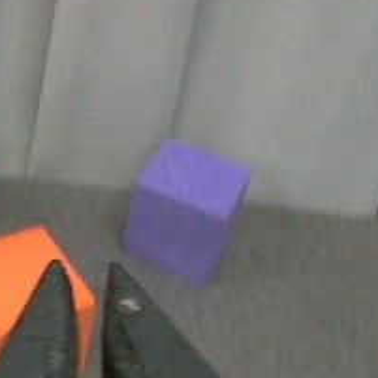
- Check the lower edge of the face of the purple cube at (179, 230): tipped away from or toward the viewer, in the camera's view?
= Away
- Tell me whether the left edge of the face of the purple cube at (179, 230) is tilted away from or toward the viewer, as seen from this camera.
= Away
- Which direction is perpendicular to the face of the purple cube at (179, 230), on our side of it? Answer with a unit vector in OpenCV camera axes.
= (-0.32, 0.52, -0.79)
